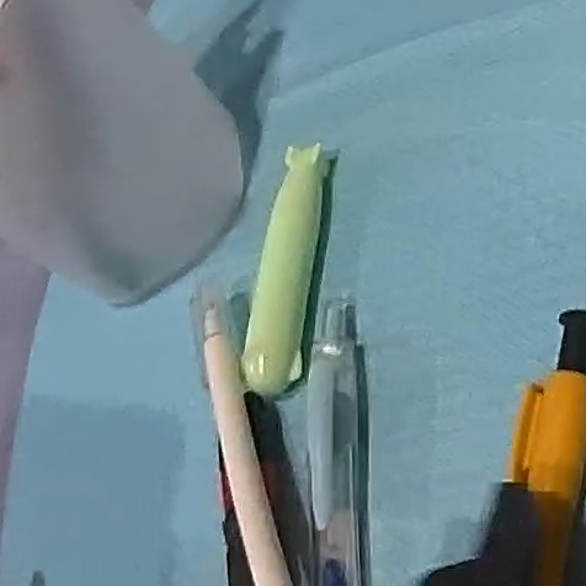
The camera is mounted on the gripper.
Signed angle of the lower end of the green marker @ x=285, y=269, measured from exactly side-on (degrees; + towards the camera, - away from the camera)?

23

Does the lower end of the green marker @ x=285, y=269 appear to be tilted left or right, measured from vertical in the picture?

Left

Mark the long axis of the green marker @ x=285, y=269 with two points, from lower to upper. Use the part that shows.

x=264, y=396 and x=312, y=144

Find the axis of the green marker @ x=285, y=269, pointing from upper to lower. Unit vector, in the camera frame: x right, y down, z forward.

(-0.17, 0.92, -0.36)

